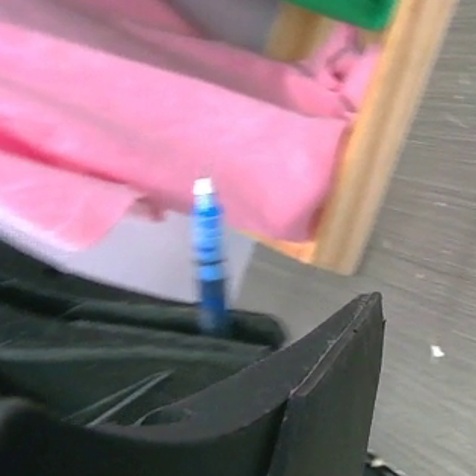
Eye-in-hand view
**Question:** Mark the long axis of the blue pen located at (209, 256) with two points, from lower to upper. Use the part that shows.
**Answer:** (215, 335) and (204, 177)

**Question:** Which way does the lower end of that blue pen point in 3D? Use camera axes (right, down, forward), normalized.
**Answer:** x=0.03, y=0.85, z=0.52

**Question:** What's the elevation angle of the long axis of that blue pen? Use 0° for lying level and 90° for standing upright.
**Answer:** 30 deg

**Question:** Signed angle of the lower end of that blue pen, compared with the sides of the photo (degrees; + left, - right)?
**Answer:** -4

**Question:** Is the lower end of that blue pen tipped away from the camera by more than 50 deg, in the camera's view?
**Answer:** no

